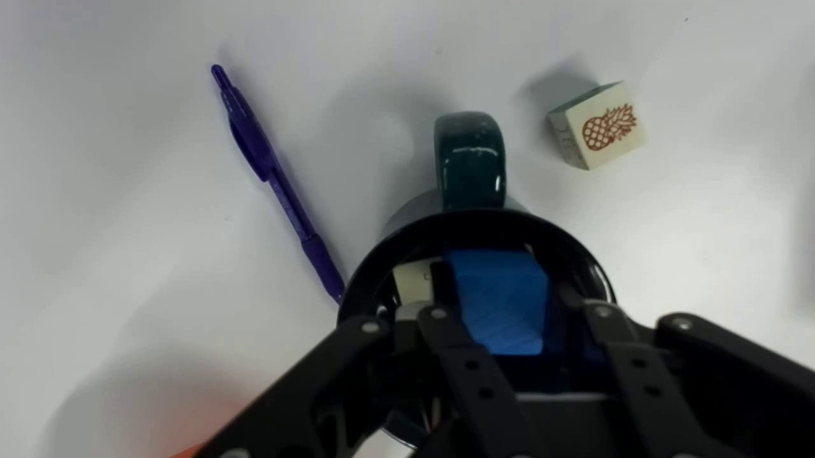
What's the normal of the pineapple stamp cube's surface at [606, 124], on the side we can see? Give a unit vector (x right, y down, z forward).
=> (-0.08, 0.25, -0.97)
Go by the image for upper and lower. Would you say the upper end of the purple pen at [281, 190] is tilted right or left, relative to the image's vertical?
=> Left.
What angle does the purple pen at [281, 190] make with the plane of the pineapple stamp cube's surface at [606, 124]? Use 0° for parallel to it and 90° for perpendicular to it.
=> 1 degree.
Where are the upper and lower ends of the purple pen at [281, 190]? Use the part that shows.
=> [210, 66] and [344, 300]
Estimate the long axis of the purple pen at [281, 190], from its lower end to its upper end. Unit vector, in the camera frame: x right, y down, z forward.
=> (-0.45, -0.87, -0.21)
